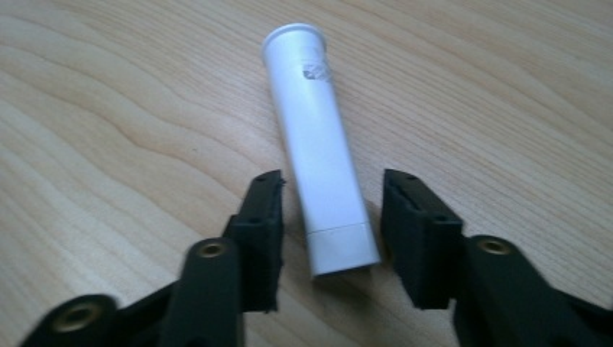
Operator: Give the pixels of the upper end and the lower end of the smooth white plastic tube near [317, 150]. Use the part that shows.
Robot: [285, 25] and [346, 269]
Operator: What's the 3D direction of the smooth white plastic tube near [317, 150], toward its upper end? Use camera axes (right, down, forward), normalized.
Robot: [-0.21, -0.91, 0.37]
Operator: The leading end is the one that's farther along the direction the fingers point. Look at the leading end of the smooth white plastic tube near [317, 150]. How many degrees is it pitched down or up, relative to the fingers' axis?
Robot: Up by 50 degrees.
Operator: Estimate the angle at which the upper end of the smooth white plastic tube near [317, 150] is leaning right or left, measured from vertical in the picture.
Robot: Left by 14 degrees.
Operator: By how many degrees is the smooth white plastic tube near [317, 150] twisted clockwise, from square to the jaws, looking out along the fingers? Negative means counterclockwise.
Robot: -16
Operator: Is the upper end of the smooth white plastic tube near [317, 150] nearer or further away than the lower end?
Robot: Further away.
